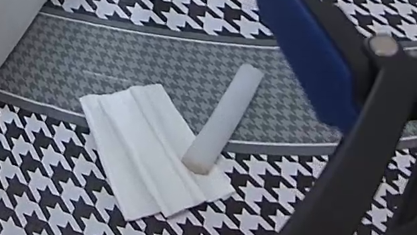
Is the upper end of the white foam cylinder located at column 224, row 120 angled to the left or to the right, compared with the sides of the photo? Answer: Right
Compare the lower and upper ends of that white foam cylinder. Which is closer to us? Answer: Lower
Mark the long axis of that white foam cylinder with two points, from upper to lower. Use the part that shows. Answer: column 253, row 65 and column 192, row 172
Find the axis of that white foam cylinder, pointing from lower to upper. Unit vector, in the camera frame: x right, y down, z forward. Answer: (0.40, -0.74, 0.55)
